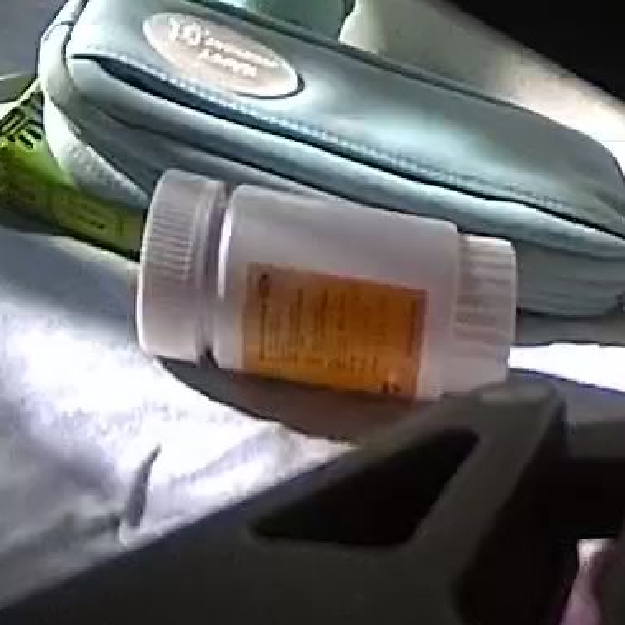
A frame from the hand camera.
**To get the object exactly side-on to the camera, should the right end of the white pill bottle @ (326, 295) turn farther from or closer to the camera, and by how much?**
turn it closer to the camera by 3°

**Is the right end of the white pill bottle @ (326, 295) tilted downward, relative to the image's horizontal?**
yes

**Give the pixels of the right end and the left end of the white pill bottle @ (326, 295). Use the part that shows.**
(514, 329) and (140, 254)

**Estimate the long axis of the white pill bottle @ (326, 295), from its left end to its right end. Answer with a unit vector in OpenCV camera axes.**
[0.99, 0.16, 0.04]

